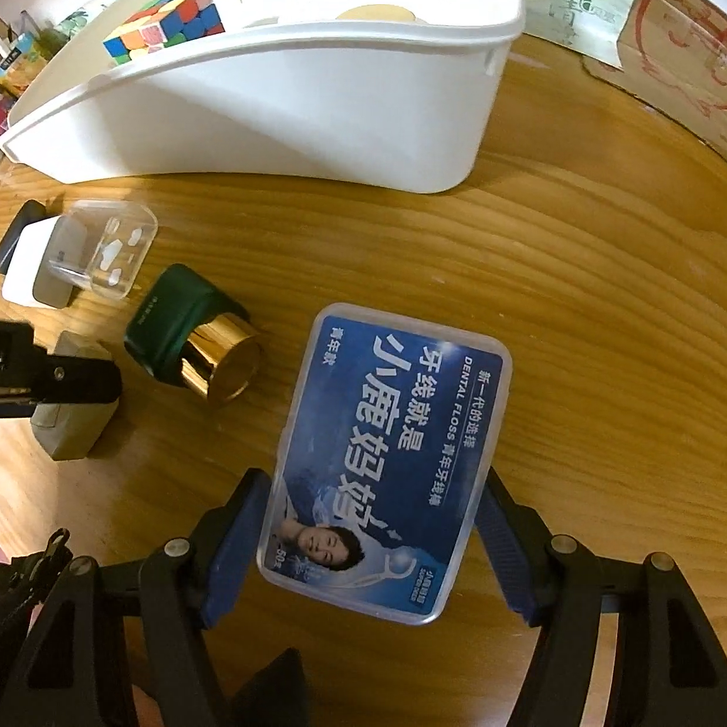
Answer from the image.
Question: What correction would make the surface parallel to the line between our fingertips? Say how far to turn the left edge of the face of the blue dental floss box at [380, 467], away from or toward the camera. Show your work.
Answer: Normal (right, down, forward): (-0.13, -0.16, -0.98)
Line between the fingertips: (1.00, 0.00, -0.02)
Result: Turn it toward the camera by 6 degrees.

